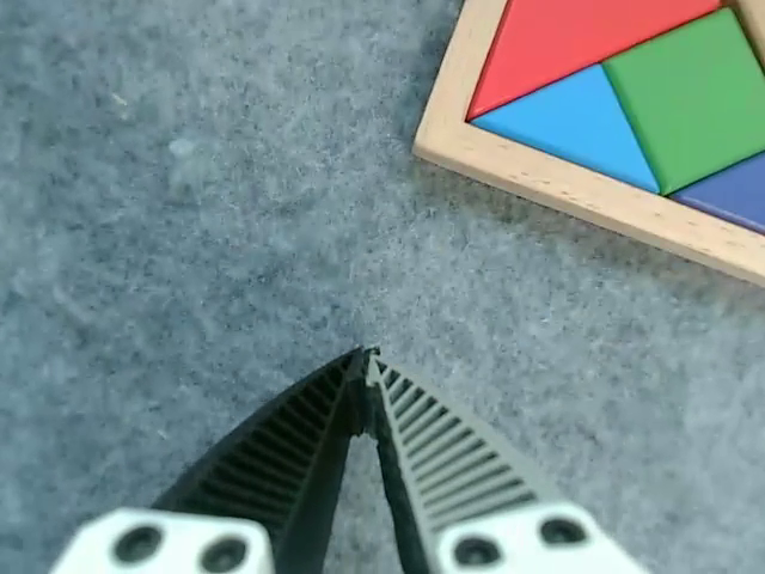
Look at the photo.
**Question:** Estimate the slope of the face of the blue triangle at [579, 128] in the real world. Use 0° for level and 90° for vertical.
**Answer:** 1°

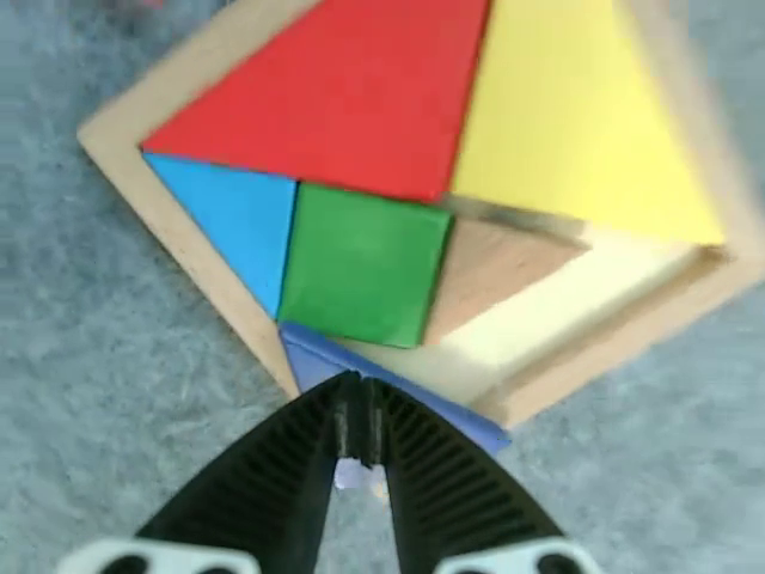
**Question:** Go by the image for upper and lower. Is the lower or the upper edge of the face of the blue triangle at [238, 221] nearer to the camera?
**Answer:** The upper edge

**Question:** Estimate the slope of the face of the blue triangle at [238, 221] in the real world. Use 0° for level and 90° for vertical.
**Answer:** 1°

